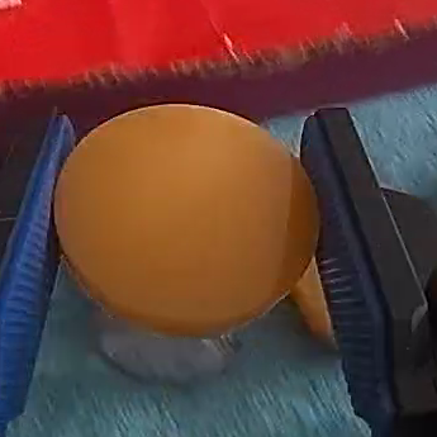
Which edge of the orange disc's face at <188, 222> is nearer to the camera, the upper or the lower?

the lower edge

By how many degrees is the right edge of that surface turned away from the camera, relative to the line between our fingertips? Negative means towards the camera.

3

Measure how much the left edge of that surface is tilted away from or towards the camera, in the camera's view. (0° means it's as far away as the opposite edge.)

4 degrees towards the camera

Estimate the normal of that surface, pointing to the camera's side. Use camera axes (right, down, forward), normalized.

x=0.10, y=-0.38, z=-0.92

